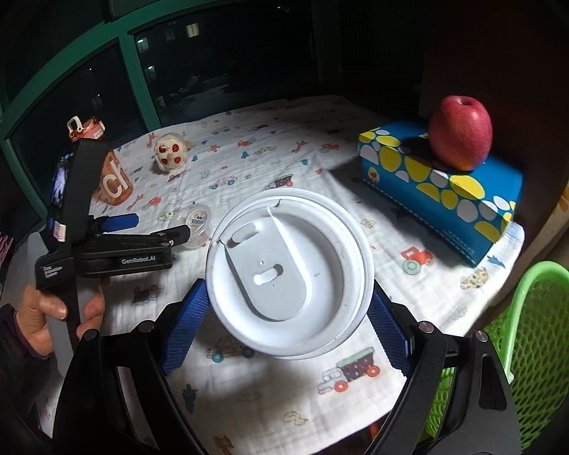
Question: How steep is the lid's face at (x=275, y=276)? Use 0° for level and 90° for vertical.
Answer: 33 degrees

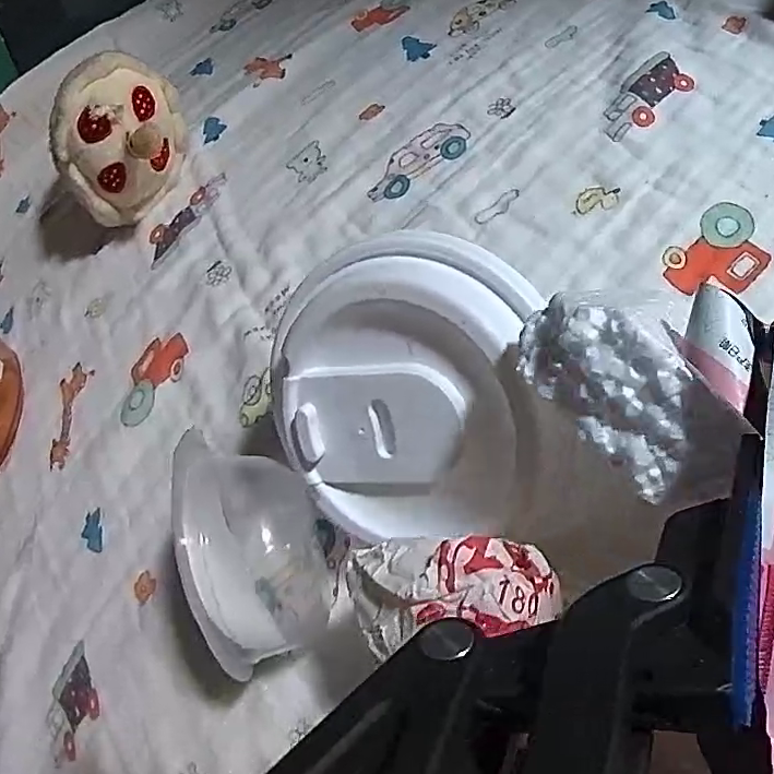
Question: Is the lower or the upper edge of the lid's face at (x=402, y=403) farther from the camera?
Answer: lower

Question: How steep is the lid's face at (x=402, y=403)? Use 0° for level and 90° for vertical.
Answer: 42 degrees

